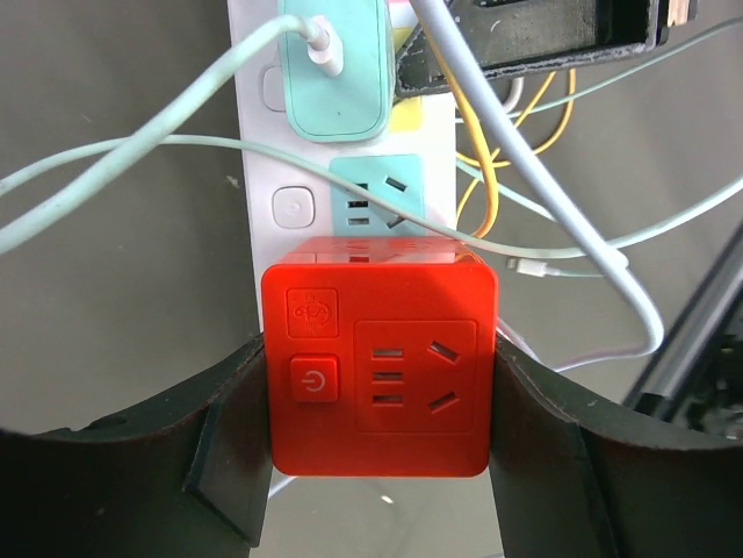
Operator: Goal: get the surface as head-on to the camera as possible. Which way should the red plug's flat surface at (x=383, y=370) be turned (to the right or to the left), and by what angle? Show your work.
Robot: Normal (right, down, forward): x=-0.03, y=0.16, z=-0.99
Result: 0°.
